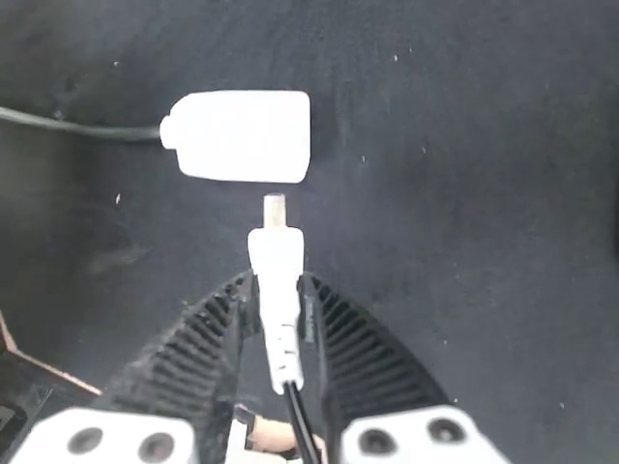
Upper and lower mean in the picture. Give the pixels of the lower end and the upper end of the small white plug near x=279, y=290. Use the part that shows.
x=286, y=393 and x=272, y=194
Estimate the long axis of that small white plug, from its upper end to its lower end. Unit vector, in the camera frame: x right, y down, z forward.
x=0.09, y=0.98, z=-0.19
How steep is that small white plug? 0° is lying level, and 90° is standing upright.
42 deg
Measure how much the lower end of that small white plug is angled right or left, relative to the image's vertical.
4 deg right
